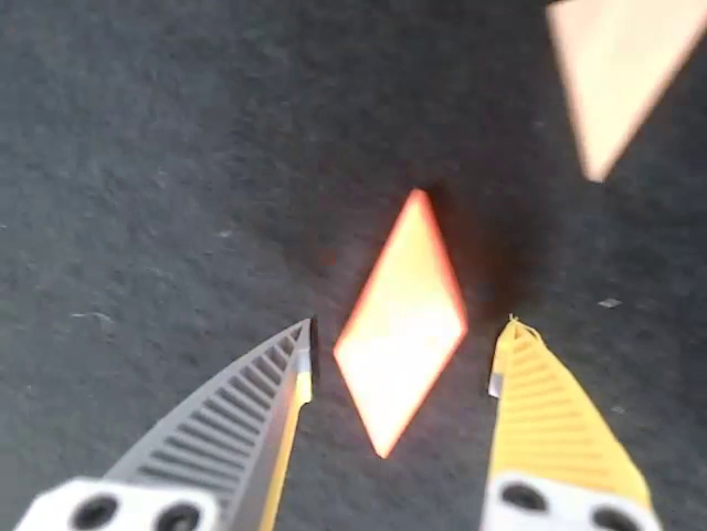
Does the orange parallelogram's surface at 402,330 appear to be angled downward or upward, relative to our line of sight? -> down
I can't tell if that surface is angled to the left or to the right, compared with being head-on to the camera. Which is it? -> left
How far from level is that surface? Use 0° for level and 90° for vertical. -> 3°
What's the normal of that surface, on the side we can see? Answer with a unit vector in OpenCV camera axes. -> [-0.27, 0.36, -0.89]
